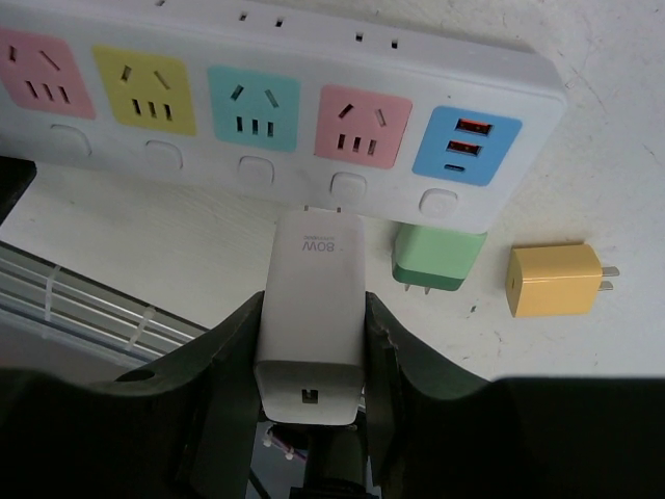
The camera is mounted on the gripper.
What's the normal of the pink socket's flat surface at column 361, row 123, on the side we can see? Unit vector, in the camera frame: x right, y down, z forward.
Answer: x=-0.10, y=0.71, z=-0.69
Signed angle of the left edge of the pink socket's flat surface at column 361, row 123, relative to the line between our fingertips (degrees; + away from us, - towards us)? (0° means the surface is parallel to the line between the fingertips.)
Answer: 5
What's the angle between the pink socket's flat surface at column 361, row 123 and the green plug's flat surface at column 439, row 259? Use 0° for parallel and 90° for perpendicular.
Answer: 4°.
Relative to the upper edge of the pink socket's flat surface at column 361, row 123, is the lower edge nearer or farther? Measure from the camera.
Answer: Farther.
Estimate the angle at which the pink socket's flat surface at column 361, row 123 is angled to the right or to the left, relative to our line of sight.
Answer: 3° left.
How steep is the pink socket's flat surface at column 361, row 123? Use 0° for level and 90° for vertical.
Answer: 2°.
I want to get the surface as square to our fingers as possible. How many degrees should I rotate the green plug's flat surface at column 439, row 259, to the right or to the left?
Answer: Turn it 6° right.
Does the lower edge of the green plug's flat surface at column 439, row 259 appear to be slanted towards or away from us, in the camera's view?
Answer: Away.
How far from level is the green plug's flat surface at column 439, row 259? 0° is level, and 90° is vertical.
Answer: 3°.
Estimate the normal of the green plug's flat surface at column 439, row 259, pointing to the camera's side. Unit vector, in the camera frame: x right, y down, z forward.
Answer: x=-0.11, y=0.66, z=-0.75
